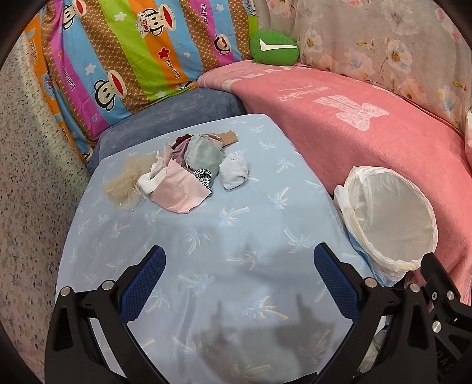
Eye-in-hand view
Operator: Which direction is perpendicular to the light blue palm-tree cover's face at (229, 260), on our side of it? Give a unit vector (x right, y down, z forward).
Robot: (-0.14, -0.66, -0.73)
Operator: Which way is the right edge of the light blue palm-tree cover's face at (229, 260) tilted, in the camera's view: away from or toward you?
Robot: toward
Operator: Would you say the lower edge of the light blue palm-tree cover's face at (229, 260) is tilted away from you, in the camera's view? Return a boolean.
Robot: false
